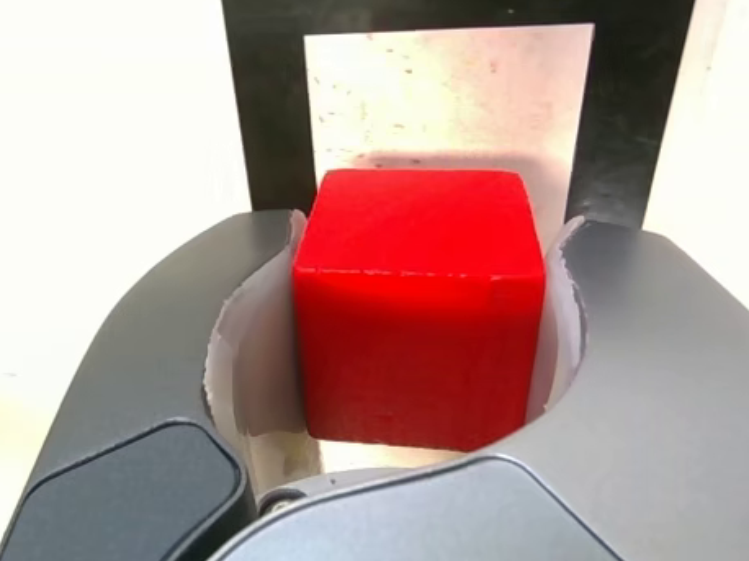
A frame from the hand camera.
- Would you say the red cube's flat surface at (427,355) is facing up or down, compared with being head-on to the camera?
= down
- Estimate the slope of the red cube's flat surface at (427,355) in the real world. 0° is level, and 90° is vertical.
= 4°
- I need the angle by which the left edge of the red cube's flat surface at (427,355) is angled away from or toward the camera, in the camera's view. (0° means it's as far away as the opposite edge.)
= 1° away from the camera
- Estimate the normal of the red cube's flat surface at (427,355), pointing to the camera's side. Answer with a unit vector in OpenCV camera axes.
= [-0.08, 0.50, -0.86]
